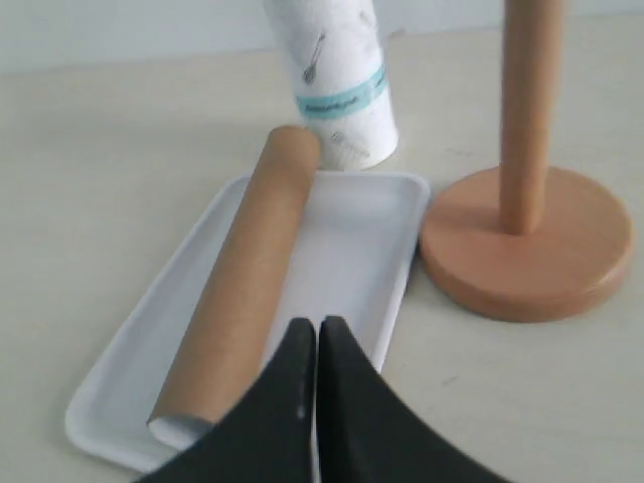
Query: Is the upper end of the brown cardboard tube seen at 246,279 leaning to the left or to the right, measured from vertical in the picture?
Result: right
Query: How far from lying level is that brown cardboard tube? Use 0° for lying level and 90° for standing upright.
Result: 4 degrees
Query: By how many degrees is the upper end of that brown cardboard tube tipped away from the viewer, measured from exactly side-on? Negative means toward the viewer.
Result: 36
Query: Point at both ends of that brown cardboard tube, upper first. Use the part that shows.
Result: 301,127 and 182,449
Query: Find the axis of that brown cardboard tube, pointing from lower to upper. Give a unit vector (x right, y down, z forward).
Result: [0.20, -0.76, 0.62]
